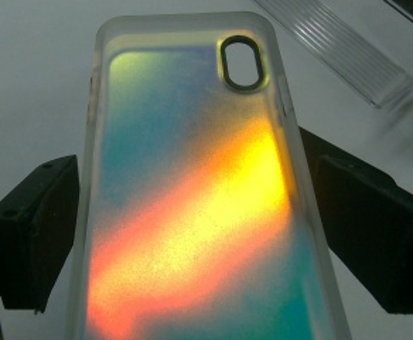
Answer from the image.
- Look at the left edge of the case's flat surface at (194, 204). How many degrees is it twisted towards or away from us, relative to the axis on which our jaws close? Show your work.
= Normal (right, down, forward): x=0.10, y=-0.45, z=-0.89
Line between the fingertips: x=0.99, y=0.01, z=0.14
Result: 2° away.
